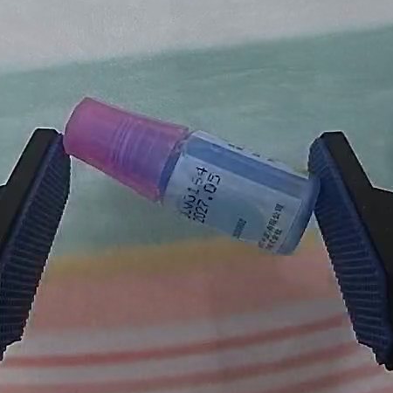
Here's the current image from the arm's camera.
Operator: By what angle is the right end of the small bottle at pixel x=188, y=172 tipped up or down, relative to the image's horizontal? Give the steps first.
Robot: Ends: right x=310, y=222; left x=68, y=117
Result: Down by 24 deg.
